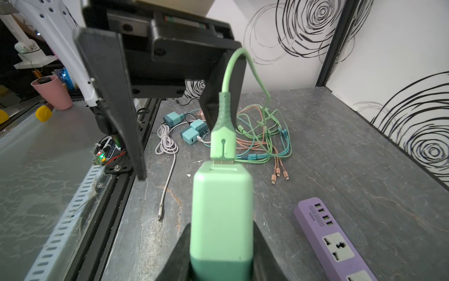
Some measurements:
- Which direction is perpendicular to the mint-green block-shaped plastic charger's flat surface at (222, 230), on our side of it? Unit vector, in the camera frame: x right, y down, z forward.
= (0.00, -0.02, -1.00)
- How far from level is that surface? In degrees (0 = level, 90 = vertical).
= 46 degrees
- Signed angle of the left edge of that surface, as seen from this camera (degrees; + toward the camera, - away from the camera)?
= -1
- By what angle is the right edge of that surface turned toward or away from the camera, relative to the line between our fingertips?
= 3 degrees toward the camera
